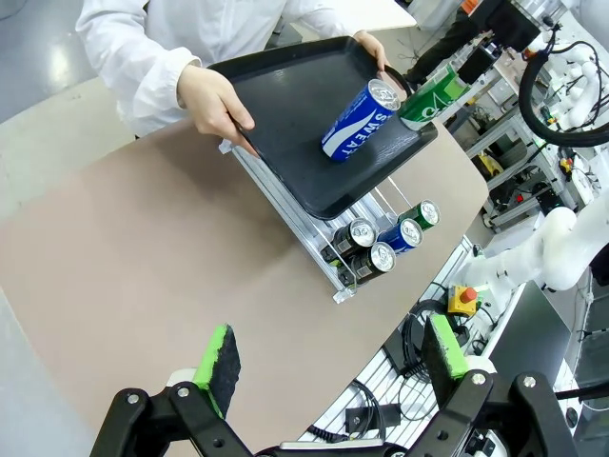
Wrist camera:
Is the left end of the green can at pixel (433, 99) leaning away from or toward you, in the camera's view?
Away
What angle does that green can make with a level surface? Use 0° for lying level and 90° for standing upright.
82°
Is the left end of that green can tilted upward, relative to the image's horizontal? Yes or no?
No
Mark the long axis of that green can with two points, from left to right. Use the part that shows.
(403, 121) and (462, 78)
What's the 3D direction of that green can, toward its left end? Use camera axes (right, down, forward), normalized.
[-0.41, 0.23, 0.88]
